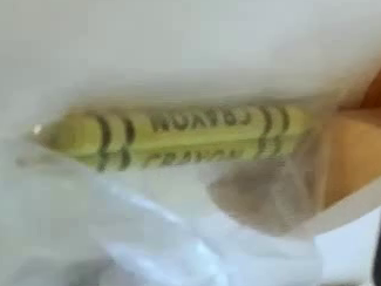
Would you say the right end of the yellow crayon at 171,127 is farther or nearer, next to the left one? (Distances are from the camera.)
farther
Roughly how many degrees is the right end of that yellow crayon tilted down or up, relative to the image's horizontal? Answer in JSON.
{"direction": "up", "degrees": 4}
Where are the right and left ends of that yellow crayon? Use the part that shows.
311,117 and 41,137
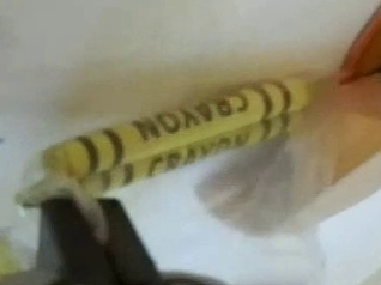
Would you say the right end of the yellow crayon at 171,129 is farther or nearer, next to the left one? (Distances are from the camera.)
farther
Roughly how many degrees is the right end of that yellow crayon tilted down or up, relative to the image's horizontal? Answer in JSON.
{"direction": "up", "degrees": 17}
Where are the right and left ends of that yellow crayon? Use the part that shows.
310,87 and 43,167
